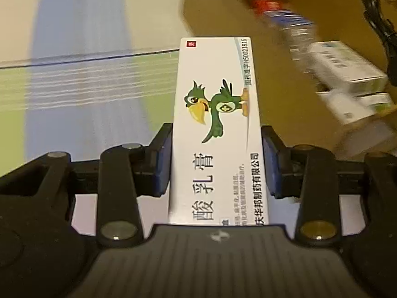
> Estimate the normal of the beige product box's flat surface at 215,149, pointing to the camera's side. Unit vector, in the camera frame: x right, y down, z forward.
x=-0.02, y=-0.42, z=-0.91
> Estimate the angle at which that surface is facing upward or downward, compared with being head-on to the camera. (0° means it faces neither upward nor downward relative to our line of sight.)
24° up.
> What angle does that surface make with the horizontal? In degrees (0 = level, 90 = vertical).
12°.
